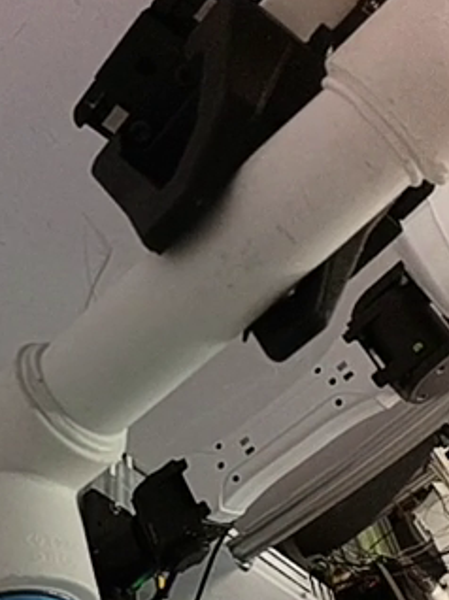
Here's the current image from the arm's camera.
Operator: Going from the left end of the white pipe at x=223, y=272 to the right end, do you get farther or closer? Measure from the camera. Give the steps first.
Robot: Ends: right x=379, y=131; left x=65, y=410
Axis, left to right (right, down, forward): (0.74, -0.64, -0.19)
Result: closer
